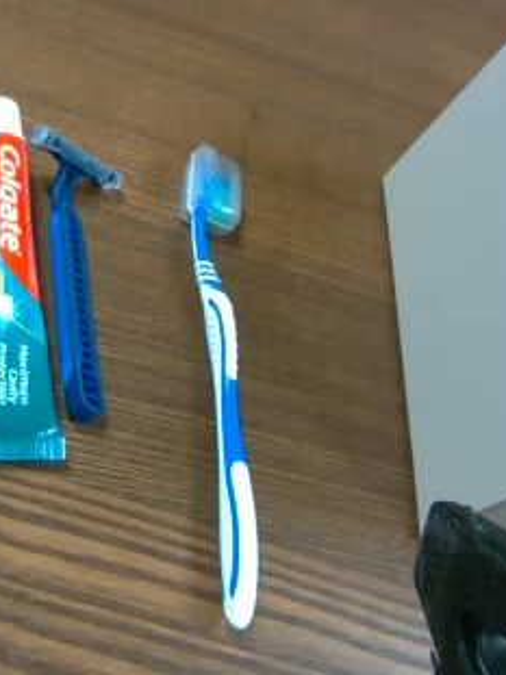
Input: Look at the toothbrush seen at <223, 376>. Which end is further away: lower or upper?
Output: Upper.
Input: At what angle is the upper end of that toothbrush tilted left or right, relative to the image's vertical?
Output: 6° left.
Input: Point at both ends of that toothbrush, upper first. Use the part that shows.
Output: <199, 146> and <248, 628>
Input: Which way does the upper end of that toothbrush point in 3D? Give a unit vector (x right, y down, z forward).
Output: [-0.11, -0.85, 0.51]
